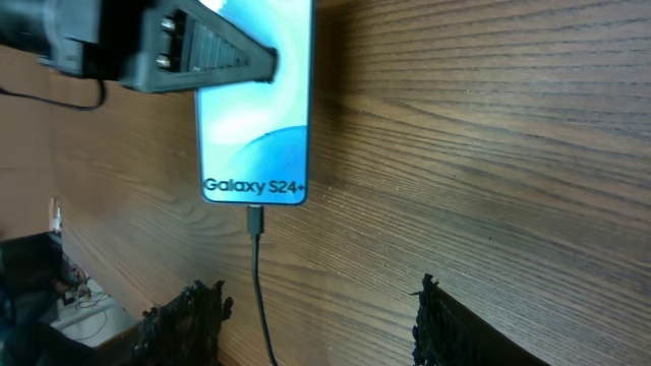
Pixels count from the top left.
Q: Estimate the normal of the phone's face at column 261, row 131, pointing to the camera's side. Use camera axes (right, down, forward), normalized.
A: [-0.03, 0.27, -0.96]
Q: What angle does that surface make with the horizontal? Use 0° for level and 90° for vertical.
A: 33°.
